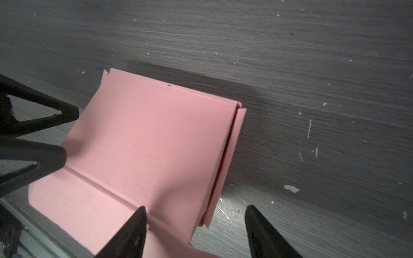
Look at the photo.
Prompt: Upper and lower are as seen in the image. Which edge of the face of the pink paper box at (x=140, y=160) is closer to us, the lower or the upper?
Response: Lower.

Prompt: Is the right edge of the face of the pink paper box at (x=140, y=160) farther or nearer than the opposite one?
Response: Nearer.

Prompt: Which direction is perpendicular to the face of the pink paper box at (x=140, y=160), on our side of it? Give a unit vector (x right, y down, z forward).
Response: x=-0.11, y=-0.38, z=-0.92

